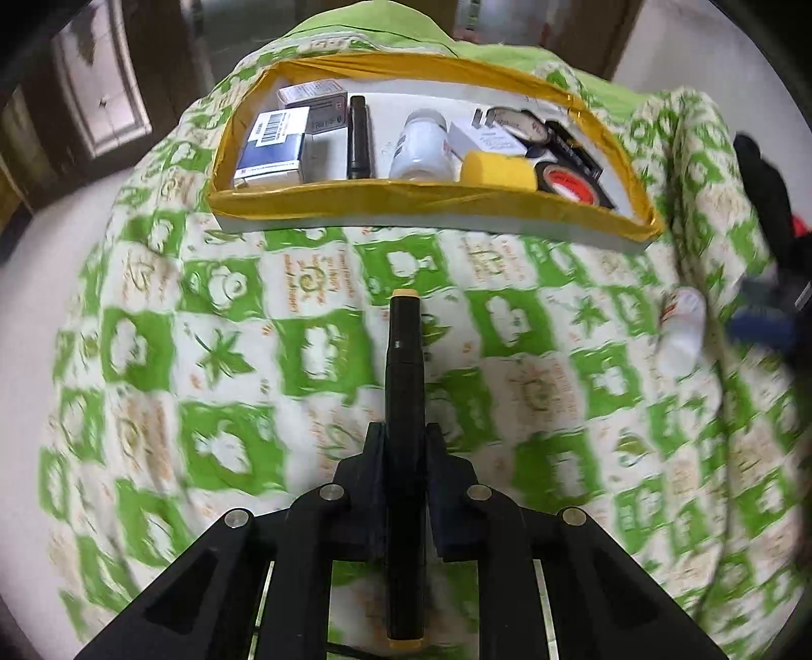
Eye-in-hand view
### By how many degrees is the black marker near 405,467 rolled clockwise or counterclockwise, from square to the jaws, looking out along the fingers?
0°.

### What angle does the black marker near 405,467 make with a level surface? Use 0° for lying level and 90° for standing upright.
3°.

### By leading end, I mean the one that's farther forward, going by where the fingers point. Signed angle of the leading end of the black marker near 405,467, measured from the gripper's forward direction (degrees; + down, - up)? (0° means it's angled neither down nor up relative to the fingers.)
-51

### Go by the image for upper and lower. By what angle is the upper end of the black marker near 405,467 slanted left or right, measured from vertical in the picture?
0°.

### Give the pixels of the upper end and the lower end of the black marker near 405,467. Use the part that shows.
404,289 and 405,640

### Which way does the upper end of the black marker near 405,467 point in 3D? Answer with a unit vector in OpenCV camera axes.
x=-0.01, y=-0.89, z=0.47

